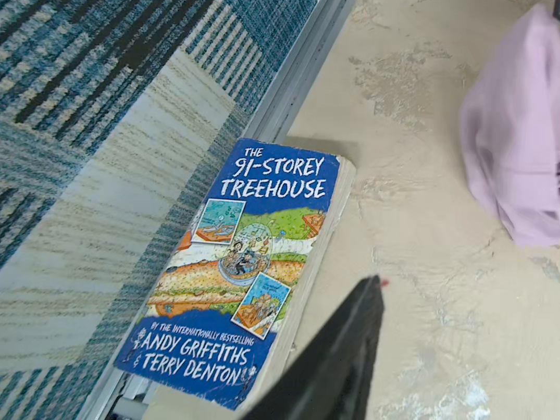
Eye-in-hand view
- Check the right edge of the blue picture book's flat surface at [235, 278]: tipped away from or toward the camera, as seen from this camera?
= toward
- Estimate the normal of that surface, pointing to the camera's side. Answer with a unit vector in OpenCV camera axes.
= (-0.48, -0.30, -0.82)
